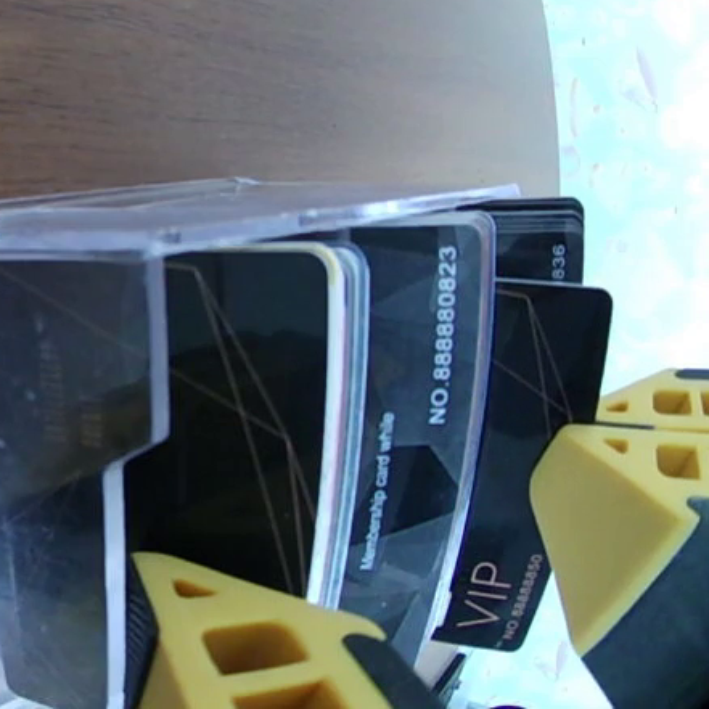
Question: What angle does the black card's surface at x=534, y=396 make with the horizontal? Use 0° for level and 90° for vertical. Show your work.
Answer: Normal (right, down, forward): [-0.07, 0.35, -0.93]
Up: [0.89, 0.16, -0.43]
Result: 66 degrees

